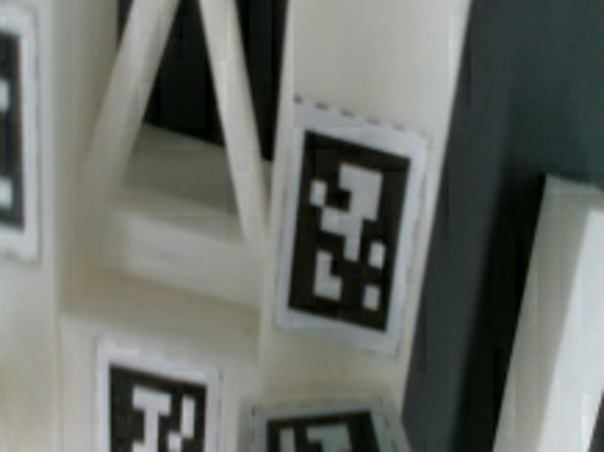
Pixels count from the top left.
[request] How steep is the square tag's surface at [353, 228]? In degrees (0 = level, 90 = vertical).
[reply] 3 degrees
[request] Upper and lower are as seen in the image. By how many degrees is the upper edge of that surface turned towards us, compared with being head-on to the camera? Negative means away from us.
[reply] 15
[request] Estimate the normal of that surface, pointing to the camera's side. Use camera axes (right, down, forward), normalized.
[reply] (-0.02, 0.26, -0.97)
